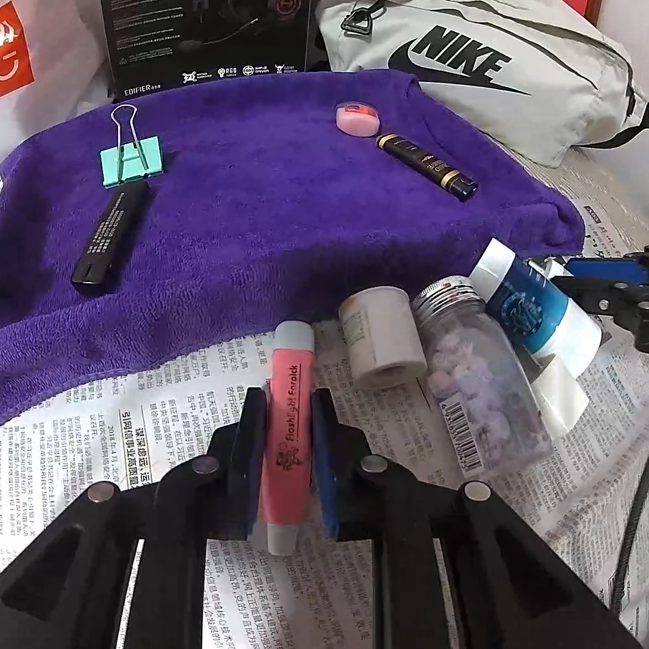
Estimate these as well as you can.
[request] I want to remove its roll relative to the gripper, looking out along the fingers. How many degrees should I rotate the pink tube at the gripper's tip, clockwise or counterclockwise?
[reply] turn it 6° counterclockwise
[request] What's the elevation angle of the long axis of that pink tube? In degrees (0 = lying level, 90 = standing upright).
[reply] 1°
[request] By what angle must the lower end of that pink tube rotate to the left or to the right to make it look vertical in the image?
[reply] turn it 4° to the right
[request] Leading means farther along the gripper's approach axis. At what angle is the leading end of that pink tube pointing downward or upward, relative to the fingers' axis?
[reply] 45° upward
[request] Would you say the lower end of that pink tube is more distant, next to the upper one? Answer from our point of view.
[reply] no
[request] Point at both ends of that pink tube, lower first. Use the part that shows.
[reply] x=279, y=555 and x=297, y=321
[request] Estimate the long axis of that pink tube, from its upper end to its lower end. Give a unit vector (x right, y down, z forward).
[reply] [-0.02, 0.89, -0.46]
